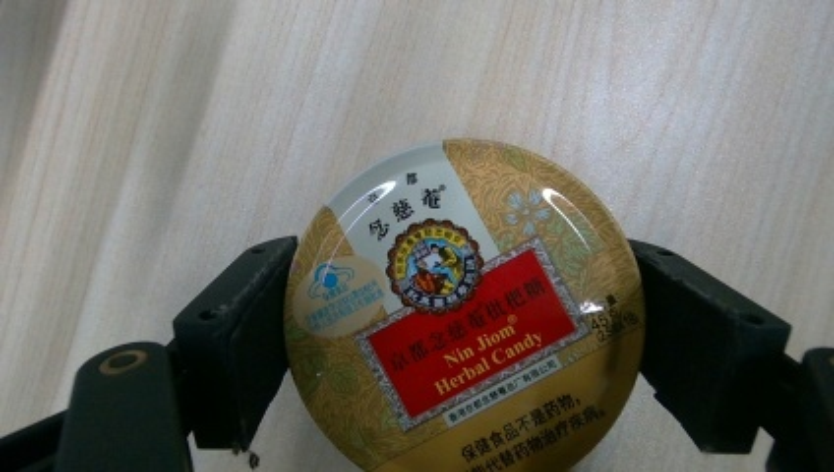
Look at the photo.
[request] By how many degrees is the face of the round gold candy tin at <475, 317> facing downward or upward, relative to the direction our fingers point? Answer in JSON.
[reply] {"direction": "up", "degrees": 18}
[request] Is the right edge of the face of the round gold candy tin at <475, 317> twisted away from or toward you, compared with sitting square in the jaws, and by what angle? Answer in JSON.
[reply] {"direction": "toward", "degrees": 1}
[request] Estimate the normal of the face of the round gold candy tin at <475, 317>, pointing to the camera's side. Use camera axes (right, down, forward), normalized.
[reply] x=-0.02, y=-0.01, z=-1.00
